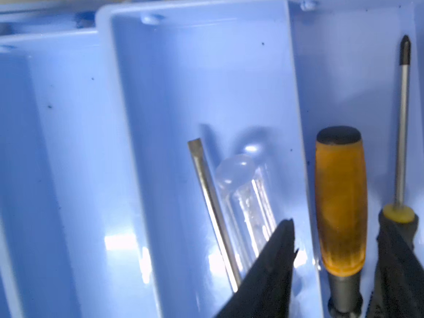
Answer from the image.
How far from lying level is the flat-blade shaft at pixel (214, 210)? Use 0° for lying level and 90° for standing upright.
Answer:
1°.
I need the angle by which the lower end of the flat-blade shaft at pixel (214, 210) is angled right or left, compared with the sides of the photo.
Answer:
Right by 17°.
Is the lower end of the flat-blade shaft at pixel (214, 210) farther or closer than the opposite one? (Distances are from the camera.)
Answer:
Farther.
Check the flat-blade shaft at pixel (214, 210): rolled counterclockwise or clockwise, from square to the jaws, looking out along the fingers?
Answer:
Counterclockwise.
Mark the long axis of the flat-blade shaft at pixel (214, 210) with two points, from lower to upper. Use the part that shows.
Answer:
(238, 289) and (193, 140)
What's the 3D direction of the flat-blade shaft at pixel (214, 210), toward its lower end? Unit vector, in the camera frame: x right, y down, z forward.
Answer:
x=0.31, y=0.93, z=0.18
